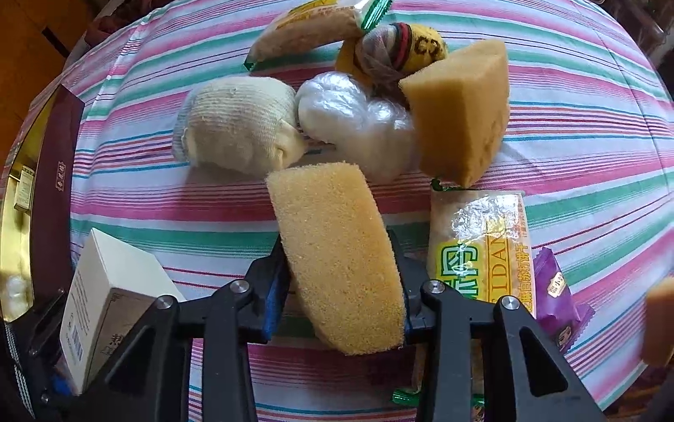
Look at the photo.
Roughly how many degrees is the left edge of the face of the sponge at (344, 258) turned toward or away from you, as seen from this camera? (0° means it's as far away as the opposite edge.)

Away from me by 1°

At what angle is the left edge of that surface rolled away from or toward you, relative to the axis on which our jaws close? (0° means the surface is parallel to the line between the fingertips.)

Away from me by 3°

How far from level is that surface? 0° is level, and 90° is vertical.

3°

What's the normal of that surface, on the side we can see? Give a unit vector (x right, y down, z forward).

x=-0.04, y=-0.23, z=-0.97

